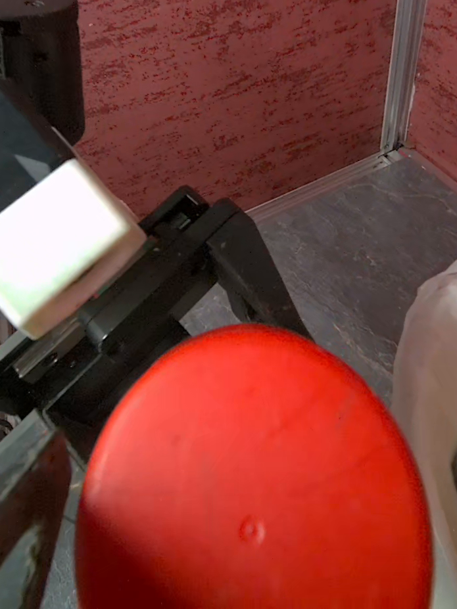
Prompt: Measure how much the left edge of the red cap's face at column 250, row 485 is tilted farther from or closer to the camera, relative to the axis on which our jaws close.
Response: 0°

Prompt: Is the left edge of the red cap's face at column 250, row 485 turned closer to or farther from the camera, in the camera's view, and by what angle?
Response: 1° farther from the camera

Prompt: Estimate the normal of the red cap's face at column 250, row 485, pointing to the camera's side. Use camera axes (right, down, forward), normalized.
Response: [-0.06, -0.17, -0.98]

